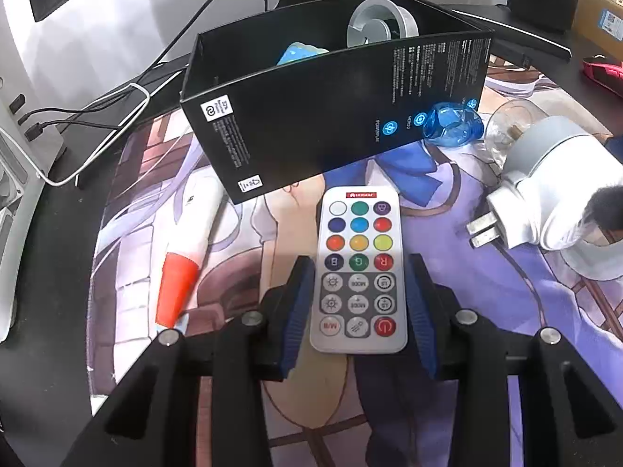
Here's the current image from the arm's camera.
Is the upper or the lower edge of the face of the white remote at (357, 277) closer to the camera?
The lower edge.
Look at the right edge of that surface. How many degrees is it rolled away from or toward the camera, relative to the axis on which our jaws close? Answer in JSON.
{"direction": "toward", "degrees": 2}
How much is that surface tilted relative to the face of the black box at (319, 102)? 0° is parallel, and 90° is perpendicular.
87°.
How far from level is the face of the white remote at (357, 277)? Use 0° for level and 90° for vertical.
3°.
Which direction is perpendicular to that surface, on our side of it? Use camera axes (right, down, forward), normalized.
[-0.17, -0.46, -0.87]
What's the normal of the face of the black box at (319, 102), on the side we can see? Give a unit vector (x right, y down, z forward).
[0.31, 0.79, -0.54]
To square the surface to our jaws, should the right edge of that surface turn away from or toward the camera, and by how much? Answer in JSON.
{"turn": "toward", "degrees": 24}
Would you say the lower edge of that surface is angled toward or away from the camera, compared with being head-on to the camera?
Away.
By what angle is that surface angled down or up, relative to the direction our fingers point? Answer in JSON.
{"direction": "down", "degrees": 34}
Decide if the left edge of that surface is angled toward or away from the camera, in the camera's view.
Toward.
